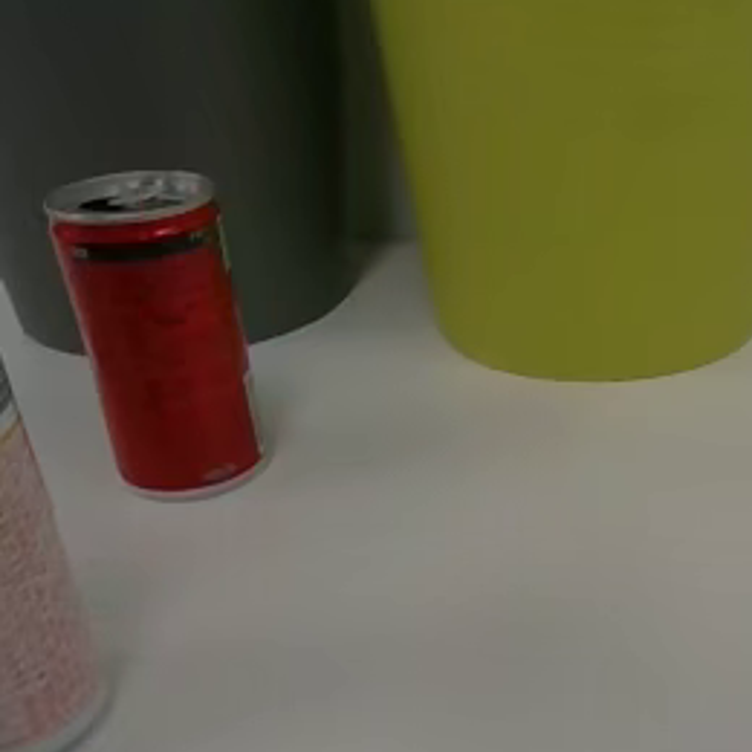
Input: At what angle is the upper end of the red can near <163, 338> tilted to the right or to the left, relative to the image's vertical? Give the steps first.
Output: Ends: upper <126, 172>; lower <198, 495>
Result: to the left by 13 deg
